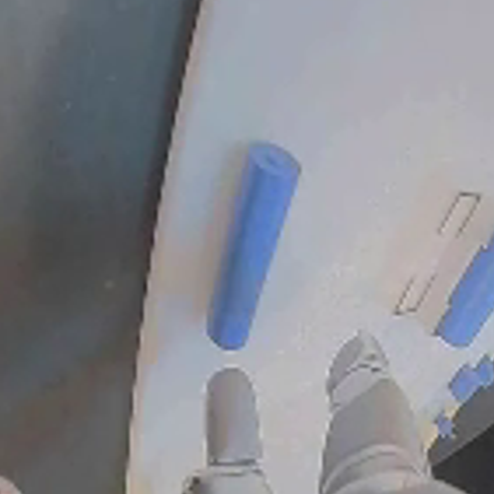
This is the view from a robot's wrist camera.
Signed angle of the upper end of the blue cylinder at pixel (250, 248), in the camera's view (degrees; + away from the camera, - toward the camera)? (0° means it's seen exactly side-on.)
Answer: -32
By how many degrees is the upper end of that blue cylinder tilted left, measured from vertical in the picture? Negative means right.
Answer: -15
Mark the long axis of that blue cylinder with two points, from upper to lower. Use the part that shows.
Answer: (278, 146) and (225, 349)
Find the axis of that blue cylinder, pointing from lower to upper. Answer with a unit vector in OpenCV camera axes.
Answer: [0.26, -0.82, -0.52]
